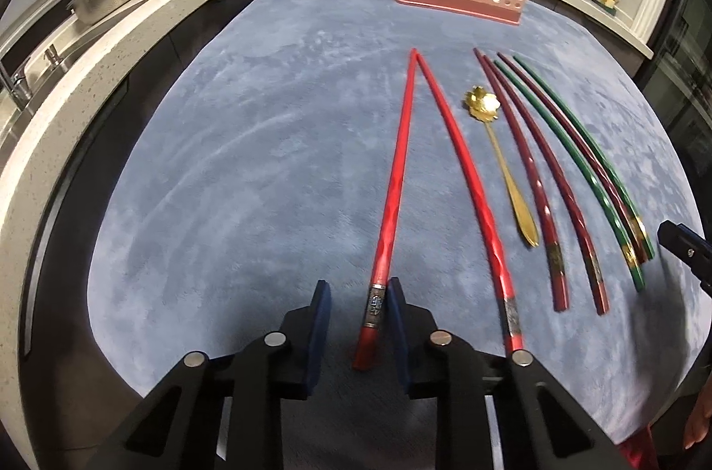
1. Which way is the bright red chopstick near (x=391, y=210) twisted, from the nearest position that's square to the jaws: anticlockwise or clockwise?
clockwise
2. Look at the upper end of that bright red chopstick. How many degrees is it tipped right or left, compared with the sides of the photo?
10° right
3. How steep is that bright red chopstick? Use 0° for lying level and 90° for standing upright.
0°
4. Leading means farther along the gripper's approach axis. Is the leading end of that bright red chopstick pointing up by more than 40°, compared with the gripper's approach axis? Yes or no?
yes
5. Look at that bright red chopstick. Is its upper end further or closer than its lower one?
further
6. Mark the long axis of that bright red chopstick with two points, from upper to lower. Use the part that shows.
(x=414, y=48) and (x=360, y=370)
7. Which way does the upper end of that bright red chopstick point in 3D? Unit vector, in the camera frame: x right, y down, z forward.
x=0.21, y=-0.91, z=0.35
